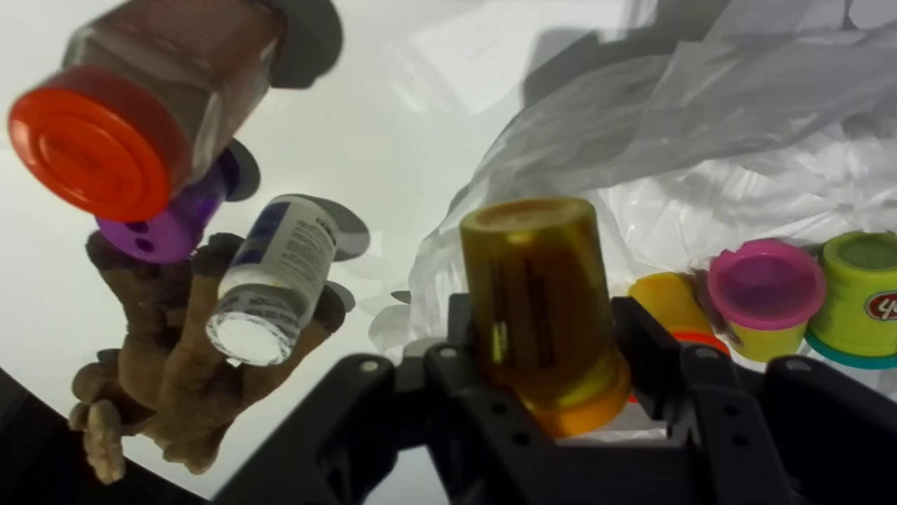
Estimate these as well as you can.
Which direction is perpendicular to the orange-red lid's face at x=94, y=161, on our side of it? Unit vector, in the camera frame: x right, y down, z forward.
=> [-0.05, 0.67, -0.74]
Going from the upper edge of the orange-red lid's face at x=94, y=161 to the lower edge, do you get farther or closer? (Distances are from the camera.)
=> Farther
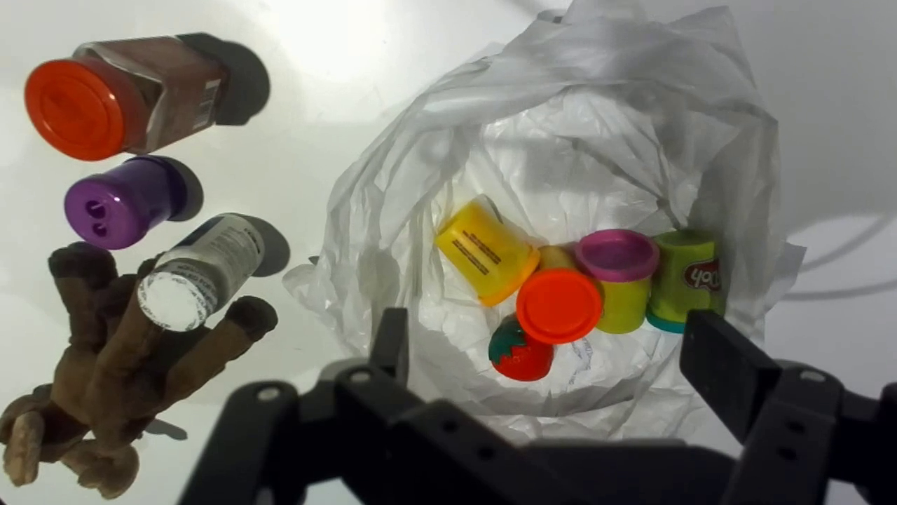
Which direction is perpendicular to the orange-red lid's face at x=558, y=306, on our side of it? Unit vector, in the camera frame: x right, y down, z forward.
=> [-0.10, 0.38, -0.92]
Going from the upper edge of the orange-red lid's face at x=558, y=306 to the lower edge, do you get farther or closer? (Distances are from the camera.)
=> Farther
